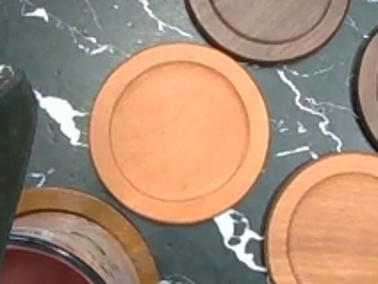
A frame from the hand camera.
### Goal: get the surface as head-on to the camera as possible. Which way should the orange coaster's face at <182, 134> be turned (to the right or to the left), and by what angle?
turn it to the left by 3 deg

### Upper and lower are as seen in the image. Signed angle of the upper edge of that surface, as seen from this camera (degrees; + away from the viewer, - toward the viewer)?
3

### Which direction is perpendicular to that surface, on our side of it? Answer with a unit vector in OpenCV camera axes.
x=0.06, y=-0.04, z=-1.00

